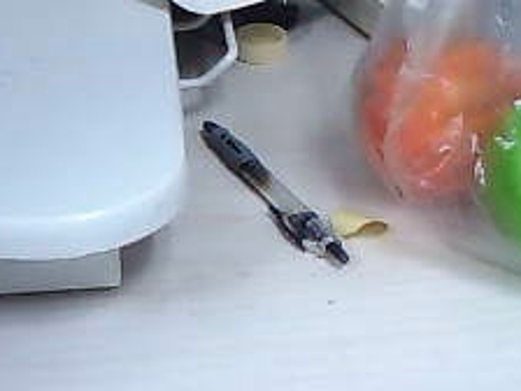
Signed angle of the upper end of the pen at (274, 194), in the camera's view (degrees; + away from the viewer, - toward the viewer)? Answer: 49
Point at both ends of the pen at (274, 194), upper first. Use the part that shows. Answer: (203, 124) and (344, 265)
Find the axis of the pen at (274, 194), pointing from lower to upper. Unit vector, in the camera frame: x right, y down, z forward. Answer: x=-0.46, y=-0.47, z=0.76
